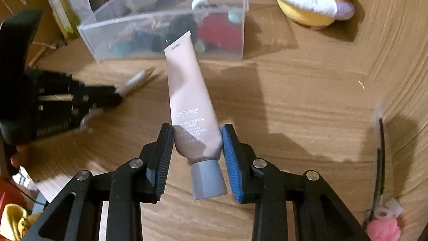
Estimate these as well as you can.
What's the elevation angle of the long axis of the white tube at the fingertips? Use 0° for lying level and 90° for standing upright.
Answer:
9 degrees
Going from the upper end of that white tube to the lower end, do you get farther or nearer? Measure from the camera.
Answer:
nearer
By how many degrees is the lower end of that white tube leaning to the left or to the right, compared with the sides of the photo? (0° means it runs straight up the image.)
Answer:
13 degrees to the right
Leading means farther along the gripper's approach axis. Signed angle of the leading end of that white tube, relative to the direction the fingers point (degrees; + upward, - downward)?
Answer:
39
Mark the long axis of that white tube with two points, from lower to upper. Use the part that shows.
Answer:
(211, 197) and (175, 34)
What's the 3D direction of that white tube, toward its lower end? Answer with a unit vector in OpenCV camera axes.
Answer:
x=0.25, y=0.89, z=-0.39
